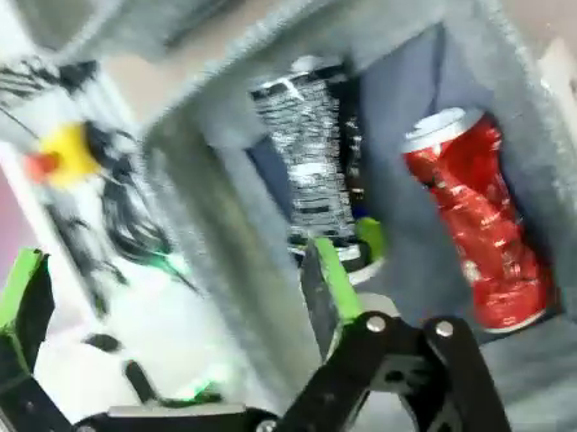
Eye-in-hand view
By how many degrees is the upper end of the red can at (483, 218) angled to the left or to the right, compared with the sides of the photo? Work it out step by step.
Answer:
Ends: upper (439, 110); lower (516, 330)
Result: 19 degrees to the left
